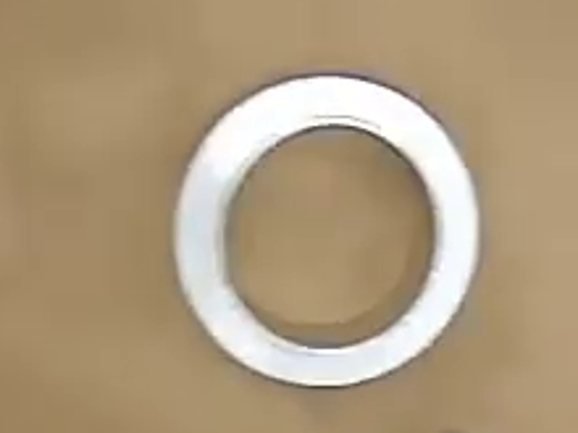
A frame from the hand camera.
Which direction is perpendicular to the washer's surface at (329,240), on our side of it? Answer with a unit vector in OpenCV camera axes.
x=0.08, y=0.16, z=-0.98

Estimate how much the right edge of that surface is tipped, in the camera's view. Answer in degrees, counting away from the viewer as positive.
6

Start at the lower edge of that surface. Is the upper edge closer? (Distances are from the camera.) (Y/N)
Y

